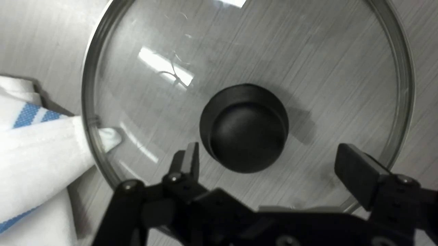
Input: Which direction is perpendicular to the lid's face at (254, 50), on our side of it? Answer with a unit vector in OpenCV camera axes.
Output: x=-0.06, y=0.29, z=-0.96
